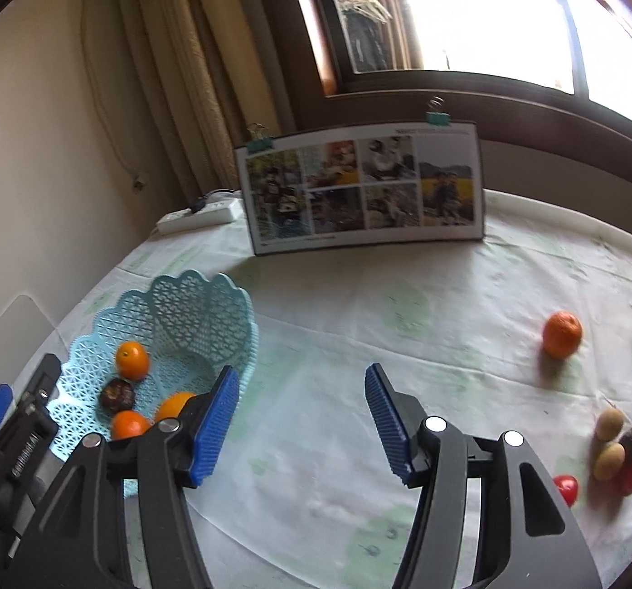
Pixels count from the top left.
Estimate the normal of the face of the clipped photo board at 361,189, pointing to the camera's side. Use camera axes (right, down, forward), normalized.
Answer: [-0.17, 0.41, -0.89]
